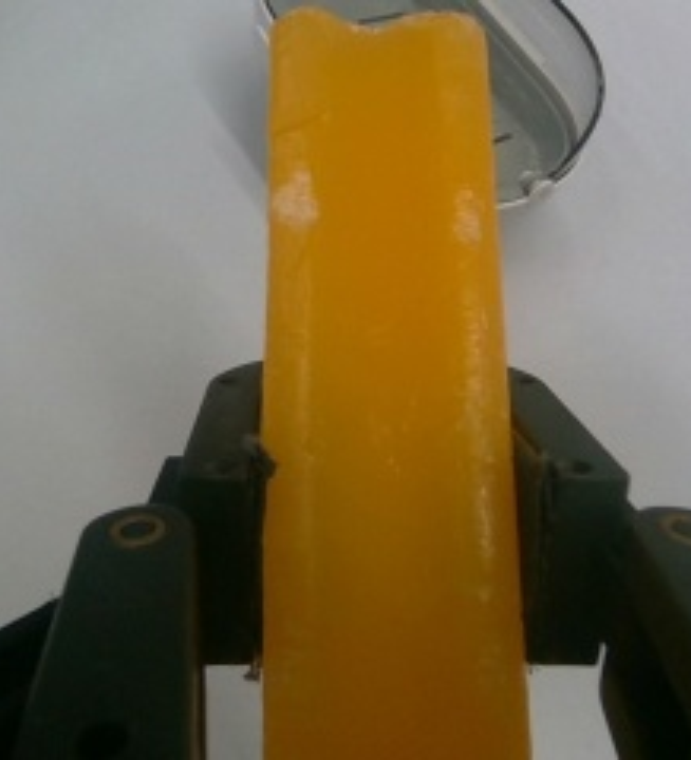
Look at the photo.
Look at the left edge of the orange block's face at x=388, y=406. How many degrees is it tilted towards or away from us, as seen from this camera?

towards us by 4°

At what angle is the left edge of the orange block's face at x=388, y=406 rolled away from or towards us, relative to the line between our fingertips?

away from us by 3°

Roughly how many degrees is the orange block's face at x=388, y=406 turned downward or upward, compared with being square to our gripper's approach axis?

upward by 29°

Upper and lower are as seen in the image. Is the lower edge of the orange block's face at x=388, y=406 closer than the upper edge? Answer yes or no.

yes

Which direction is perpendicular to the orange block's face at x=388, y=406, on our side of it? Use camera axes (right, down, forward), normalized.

[0.00, -0.20, -0.98]

